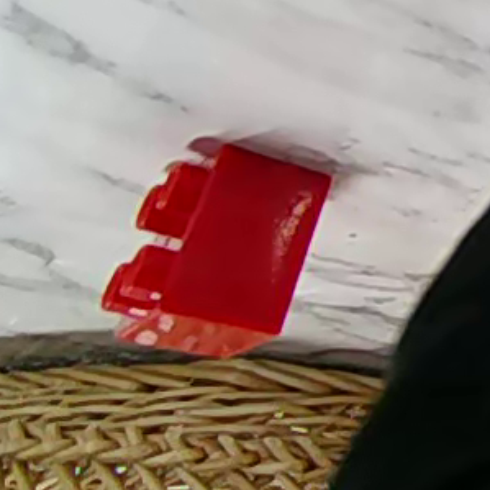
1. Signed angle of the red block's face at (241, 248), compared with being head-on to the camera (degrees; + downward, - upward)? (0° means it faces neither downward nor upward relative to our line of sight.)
-11
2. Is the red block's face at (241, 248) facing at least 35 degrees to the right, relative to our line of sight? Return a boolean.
false
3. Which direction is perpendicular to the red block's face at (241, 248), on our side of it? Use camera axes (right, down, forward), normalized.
x=0.23, y=-0.18, z=-0.96
